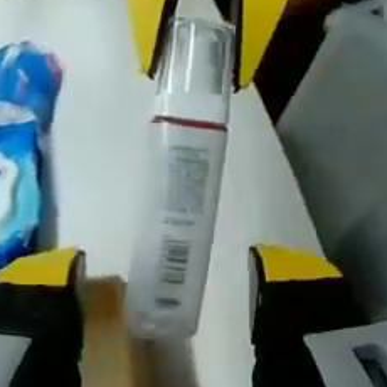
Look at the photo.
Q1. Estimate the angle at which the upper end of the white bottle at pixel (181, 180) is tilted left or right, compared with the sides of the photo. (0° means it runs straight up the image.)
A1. Right by 7°.

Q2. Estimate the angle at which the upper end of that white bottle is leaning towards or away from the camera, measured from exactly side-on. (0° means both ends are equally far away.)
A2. Away from the camera by 2°.

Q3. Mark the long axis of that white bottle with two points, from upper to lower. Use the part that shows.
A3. (198, 19) and (161, 339)

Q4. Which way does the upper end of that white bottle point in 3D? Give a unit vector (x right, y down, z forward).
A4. (0.11, -0.99, 0.00)

